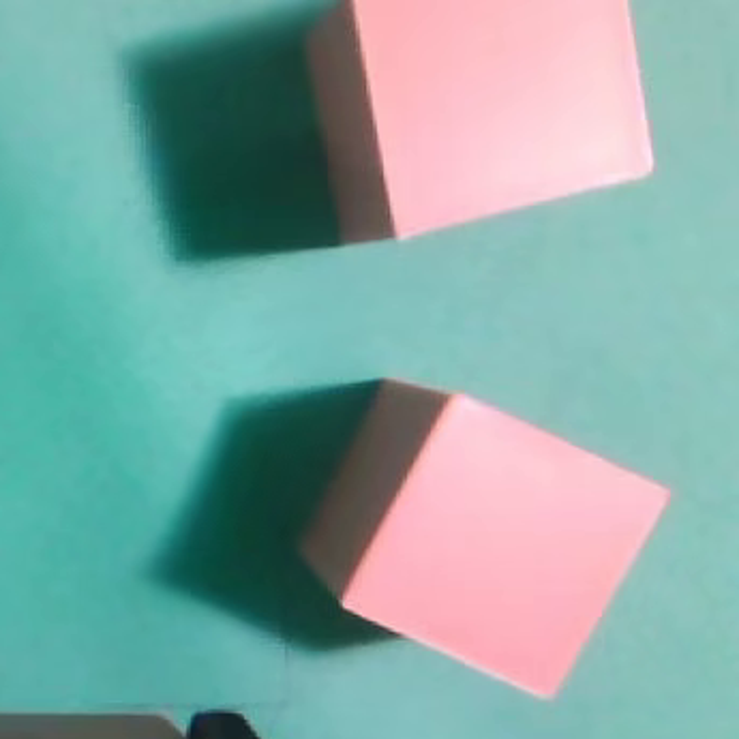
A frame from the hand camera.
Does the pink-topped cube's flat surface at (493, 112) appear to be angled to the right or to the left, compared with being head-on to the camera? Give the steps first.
Normal (right, down, forward): x=0.22, y=0.06, z=-0.97
Result: to the right
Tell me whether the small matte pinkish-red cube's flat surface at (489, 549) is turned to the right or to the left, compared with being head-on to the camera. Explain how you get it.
Normal (right, down, forward): x=0.25, y=0.07, z=-0.96
Result: to the right
